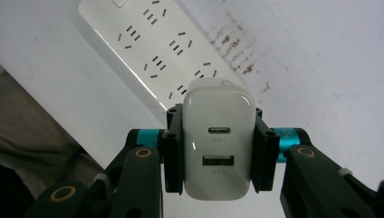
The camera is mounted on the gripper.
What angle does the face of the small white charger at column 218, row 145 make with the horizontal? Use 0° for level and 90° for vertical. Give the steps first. Normal (right, down, forward): (-0.01, 0.24, -0.97)
Up: (-0.03, 0.20, -0.98)
Result: 3 degrees
